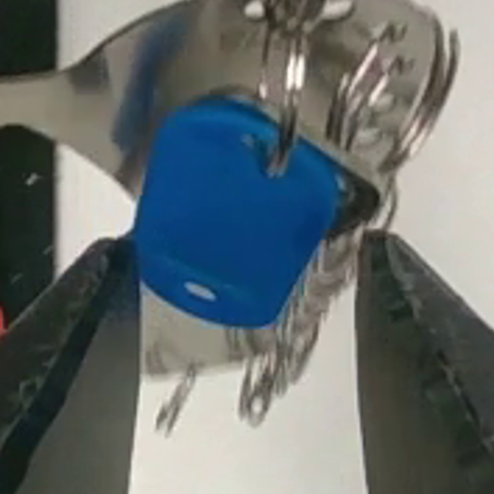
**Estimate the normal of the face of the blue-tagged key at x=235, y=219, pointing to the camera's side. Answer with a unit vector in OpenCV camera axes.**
[-0.16, 0.43, -0.89]

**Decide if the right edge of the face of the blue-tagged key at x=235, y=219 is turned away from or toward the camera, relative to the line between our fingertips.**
toward the camera

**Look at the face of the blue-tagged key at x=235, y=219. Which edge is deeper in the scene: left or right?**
the left edge

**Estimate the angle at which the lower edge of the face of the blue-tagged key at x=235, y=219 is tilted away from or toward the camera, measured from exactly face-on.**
25 degrees away from the camera

